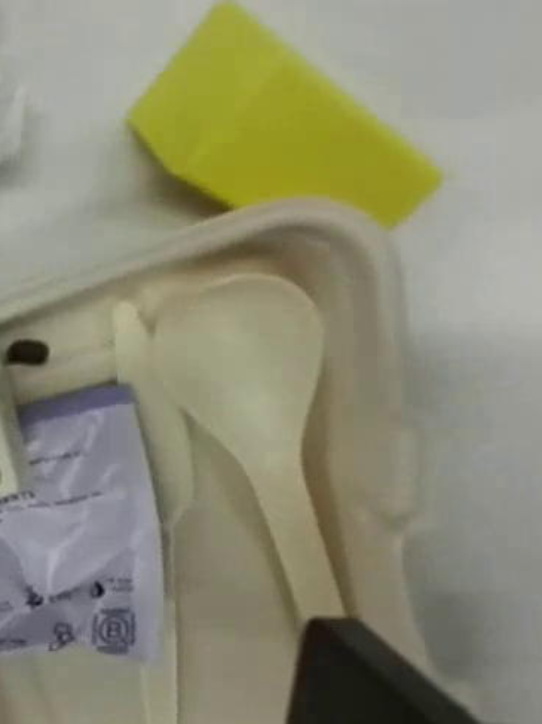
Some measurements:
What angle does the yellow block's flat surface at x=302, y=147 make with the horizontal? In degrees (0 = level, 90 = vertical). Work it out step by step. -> Normal (right, down, forward): (0.48, 0.59, -0.65)
Up: (0.23, 0.46, -0.86)
Result: 21°
